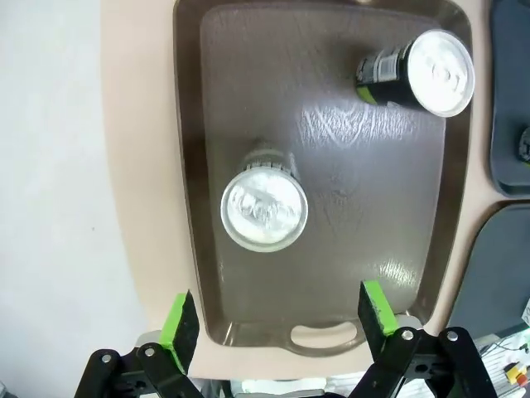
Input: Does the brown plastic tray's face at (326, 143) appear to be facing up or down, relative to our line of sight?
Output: down
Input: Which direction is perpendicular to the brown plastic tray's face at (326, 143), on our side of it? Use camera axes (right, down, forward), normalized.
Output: x=0.01, y=0.33, z=-0.95
